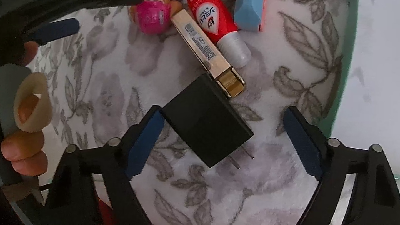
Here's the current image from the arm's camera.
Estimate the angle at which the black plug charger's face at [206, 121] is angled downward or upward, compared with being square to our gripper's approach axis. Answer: up by 26 degrees
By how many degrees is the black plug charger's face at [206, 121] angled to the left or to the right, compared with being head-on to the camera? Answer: left by 10 degrees
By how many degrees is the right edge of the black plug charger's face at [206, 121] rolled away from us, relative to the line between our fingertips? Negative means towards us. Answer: -4
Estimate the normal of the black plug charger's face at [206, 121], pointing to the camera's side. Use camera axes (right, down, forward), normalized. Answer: [-0.20, 0.12, -0.97]
